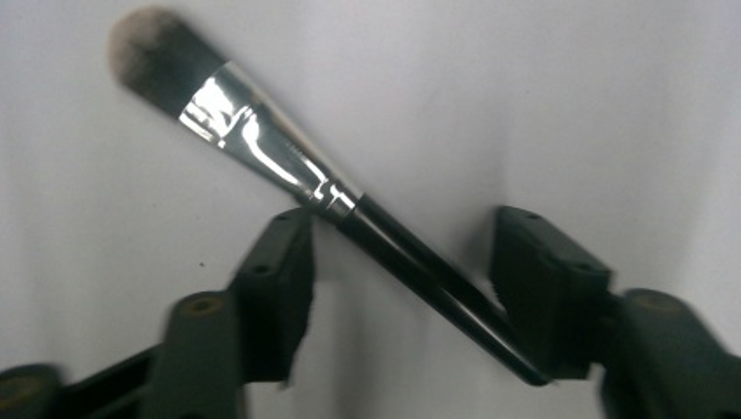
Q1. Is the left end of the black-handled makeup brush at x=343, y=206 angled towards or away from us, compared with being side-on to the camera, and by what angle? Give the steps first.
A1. Ends: left x=120, y=21; right x=549, y=377
Axis, right to left (right, down, forward): [-0.76, -0.64, -0.12]
Result: towards us by 5°

